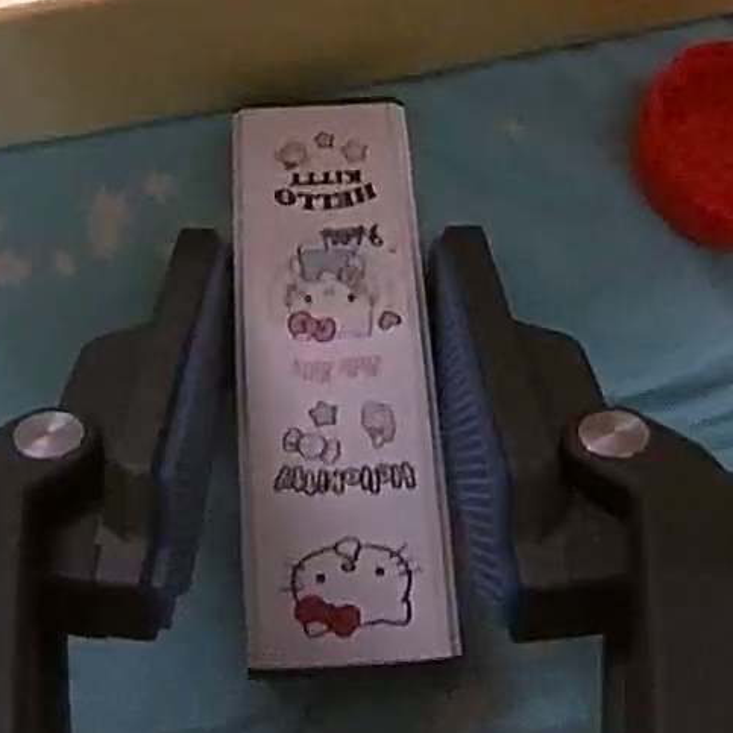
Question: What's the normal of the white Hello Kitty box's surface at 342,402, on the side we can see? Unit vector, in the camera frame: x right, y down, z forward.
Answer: x=0.04, y=-0.26, z=-0.96

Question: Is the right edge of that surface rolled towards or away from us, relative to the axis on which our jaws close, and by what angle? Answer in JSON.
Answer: {"direction": "none", "degrees": 0}

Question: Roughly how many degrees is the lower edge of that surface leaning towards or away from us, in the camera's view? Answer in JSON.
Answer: {"direction": "towards", "degrees": 13}

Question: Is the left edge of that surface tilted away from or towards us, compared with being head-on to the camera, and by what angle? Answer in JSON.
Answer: {"direction": "towards", "degrees": 1}

